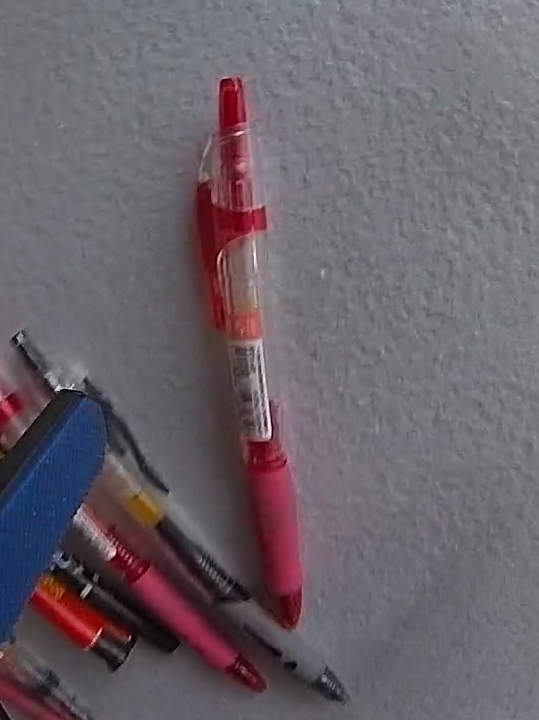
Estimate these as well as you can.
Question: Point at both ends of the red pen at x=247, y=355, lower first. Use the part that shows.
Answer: x=295, y=626 and x=216, y=78

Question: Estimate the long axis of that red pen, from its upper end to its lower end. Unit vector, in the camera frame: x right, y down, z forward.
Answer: x=0.13, y=0.96, z=0.25

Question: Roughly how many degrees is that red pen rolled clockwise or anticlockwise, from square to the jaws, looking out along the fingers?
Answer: Anticlockwise by 6 deg

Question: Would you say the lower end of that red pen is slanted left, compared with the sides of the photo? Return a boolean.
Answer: False

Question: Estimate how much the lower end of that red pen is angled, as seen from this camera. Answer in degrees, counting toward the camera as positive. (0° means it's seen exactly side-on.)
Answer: -17

